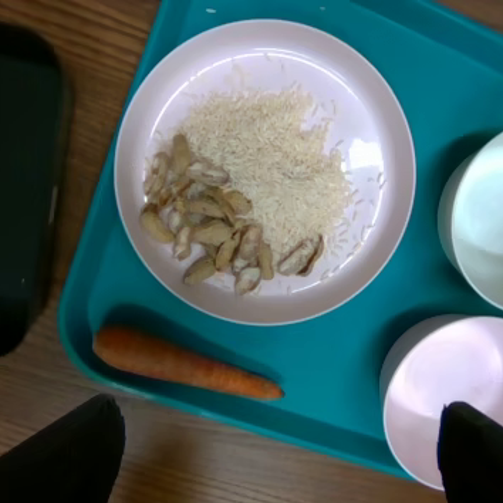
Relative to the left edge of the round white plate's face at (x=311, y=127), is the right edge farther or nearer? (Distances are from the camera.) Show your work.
Normal (right, down, forward): (0.08, 0.10, -0.99)
Result: Farther
